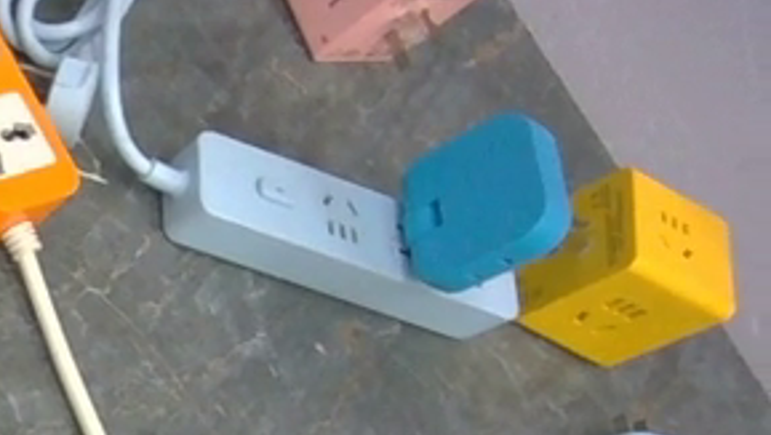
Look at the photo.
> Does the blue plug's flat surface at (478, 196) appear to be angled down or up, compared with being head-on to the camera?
up
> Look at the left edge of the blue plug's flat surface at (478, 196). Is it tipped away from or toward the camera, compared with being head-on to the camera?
away
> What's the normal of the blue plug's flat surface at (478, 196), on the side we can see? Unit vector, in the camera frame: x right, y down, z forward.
(-0.65, -0.33, -0.68)
